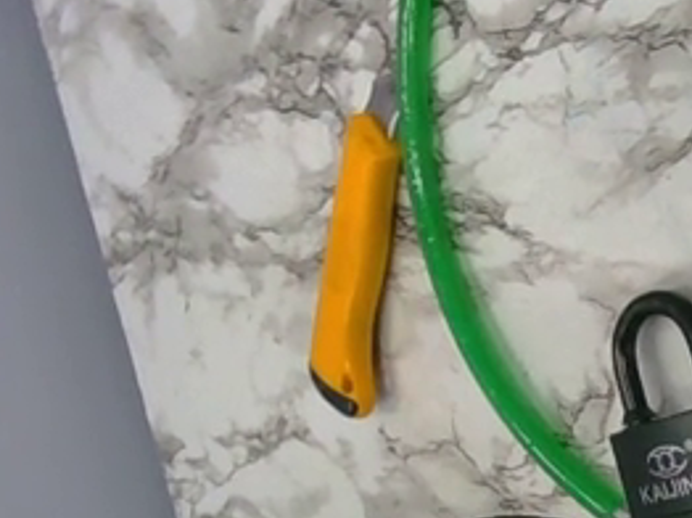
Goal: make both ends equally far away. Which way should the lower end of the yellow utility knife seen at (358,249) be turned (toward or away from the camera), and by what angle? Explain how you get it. Ends: lower (335,414); upper (381,76)
Axis, upper to lower (right, down, forward): (-0.14, 0.94, 0.30)
Result: turn it toward the camera by 17°
